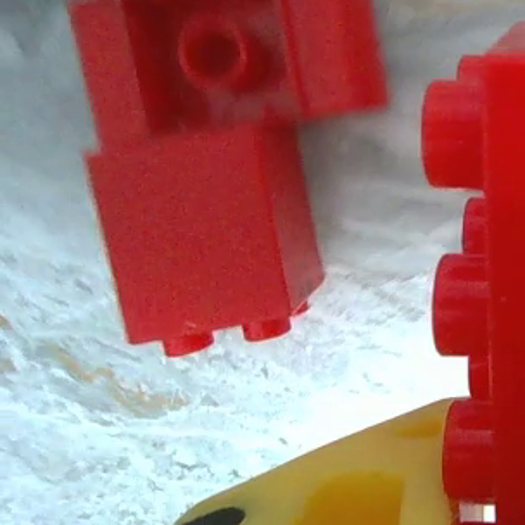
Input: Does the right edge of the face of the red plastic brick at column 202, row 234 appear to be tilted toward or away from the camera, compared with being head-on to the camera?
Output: Toward.
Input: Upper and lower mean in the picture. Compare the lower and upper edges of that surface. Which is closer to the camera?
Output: Upper.
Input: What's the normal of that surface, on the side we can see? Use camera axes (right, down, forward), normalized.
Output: x=-0.28, y=0.17, z=-0.94
